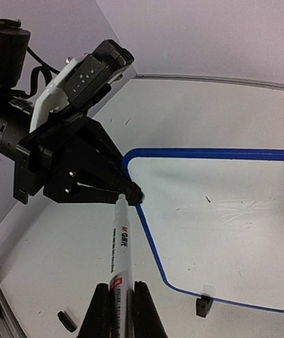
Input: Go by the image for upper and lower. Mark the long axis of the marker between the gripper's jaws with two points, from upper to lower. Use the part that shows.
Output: 122,194 and 120,337
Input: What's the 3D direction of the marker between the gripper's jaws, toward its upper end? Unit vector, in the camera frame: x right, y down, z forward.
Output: x=-0.07, y=-0.36, z=0.93
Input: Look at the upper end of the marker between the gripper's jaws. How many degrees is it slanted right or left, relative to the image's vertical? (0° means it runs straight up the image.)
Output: right by 1 degree
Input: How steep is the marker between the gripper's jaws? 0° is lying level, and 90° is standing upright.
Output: 22 degrees
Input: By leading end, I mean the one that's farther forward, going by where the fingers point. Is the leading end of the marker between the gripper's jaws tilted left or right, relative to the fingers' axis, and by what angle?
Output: 0 degrees
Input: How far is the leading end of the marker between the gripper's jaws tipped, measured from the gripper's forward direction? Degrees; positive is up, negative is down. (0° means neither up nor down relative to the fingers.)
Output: -5
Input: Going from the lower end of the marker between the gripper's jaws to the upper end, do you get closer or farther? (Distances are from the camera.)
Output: farther
